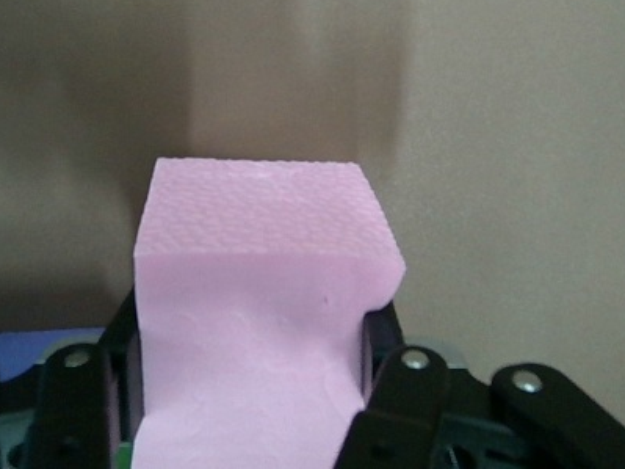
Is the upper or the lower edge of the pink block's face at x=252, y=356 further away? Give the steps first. Normal (right, down, forward): x=0.14, y=0.48, z=-0.87
Result: The lower edge.
